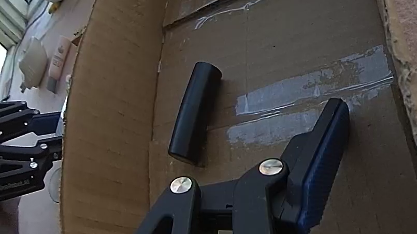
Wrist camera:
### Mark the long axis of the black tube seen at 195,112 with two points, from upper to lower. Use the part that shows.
209,63 and 184,162

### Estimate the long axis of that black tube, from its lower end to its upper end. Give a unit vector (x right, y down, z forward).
x=0.27, y=-0.94, z=0.21

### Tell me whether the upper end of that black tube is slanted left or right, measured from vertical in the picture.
right

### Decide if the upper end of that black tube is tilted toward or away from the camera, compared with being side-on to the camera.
away from the camera

